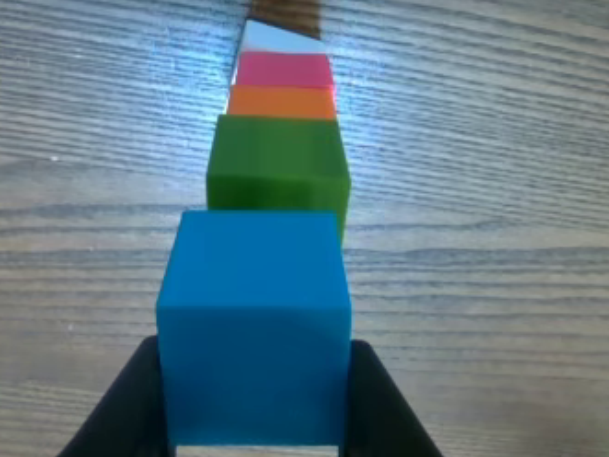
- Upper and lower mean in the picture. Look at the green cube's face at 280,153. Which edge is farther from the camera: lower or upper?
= upper
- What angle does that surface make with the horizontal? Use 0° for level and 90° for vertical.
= 86 degrees
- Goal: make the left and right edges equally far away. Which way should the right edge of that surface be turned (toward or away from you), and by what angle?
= turn it 2 degrees away from me
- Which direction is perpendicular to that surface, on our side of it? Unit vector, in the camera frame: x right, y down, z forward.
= (0.01, -0.79, -0.61)
